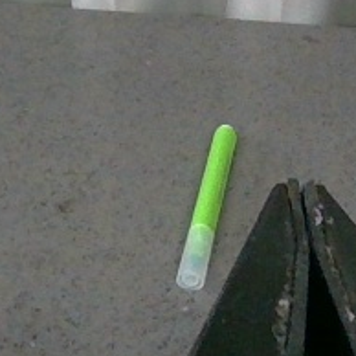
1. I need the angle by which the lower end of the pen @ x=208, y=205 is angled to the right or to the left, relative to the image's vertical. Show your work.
Ends: lower x=187, y=289; upper x=227, y=125
Result: to the left by 14 degrees
